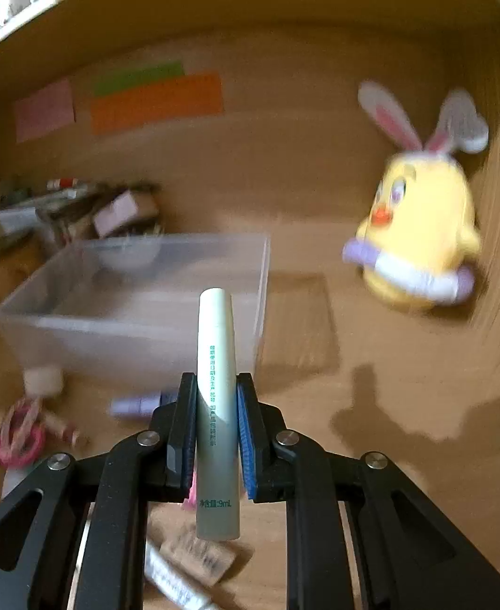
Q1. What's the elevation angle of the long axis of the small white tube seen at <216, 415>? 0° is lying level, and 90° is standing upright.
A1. 24°

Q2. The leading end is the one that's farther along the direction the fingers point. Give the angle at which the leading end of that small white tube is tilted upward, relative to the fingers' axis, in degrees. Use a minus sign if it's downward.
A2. 46

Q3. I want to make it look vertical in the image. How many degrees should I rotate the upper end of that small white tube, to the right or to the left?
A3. turn it to the right by 1°

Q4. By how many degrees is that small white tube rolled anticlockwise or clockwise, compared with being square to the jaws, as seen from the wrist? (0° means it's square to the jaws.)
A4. anticlockwise by 2°

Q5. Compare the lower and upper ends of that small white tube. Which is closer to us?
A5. the lower end

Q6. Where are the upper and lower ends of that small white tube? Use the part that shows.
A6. <213, 288> and <219, 540>

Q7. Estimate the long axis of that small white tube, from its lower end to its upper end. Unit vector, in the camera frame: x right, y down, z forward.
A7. [-0.08, -0.86, 0.50]

